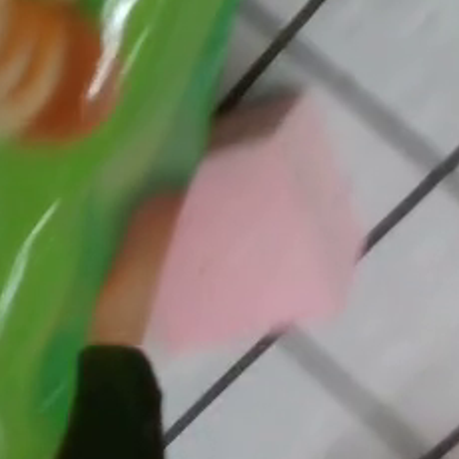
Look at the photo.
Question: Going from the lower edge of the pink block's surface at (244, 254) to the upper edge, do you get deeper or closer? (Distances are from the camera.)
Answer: closer

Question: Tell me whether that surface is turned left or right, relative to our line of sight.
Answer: left

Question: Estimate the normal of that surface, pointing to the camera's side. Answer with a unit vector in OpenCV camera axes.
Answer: (-0.24, 0.34, -0.91)

